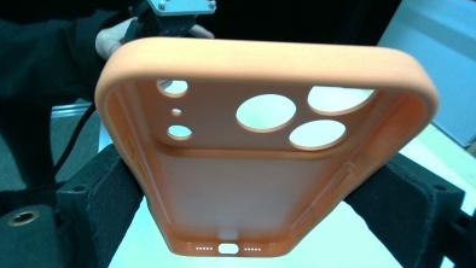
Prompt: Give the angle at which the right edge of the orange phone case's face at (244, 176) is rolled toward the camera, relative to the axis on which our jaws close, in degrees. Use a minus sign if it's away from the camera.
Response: 1

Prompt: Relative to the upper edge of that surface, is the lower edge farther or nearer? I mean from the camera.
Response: Farther.

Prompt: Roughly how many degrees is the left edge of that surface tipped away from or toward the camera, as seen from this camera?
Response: Toward the camera by 4 degrees.

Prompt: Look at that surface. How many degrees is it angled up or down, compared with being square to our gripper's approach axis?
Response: Down by 33 degrees.

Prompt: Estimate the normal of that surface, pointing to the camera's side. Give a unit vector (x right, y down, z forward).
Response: [0.02, 0.76, -0.65]

